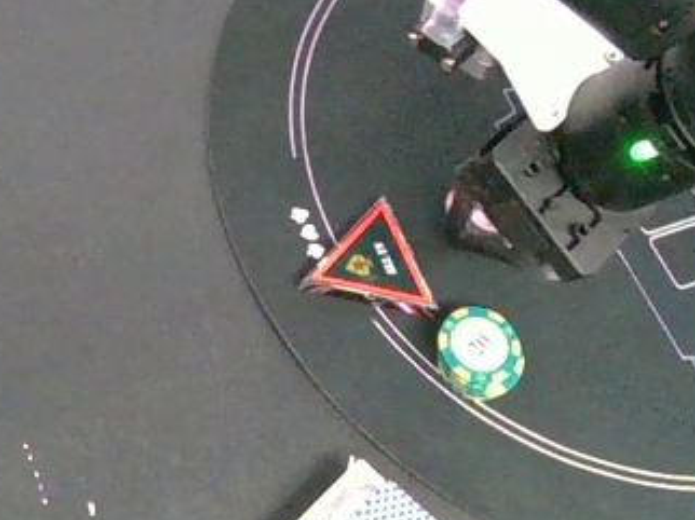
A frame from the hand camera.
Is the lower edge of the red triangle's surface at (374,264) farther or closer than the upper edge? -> Closer.
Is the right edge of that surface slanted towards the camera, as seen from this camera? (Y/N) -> N
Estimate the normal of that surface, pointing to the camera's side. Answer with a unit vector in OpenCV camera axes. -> x=0.22, y=-0.47, z=-0.85
